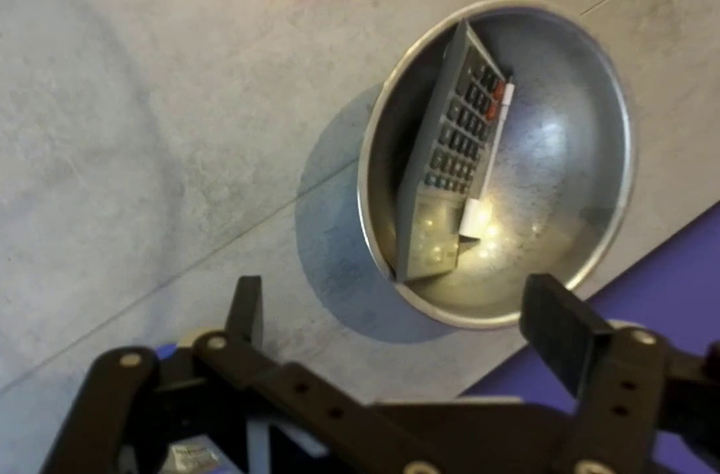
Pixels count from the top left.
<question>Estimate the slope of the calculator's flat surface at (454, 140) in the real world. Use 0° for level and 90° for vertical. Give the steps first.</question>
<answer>Normal (right, down, forward): [0.75, 0.39, -0.54]
Up: [0.40, 0.22, -0.89]
Result: 30°</answer>
